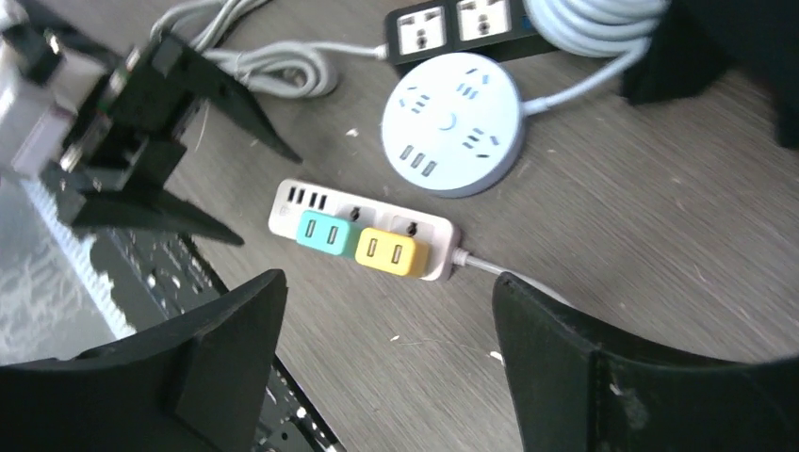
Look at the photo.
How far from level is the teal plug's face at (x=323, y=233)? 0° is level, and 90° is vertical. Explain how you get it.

Normal (right, down, forward): (-0.29, -0.10, -0.95)
Up: (-0.29, -0.12, -0.95)
Result: 1 degree

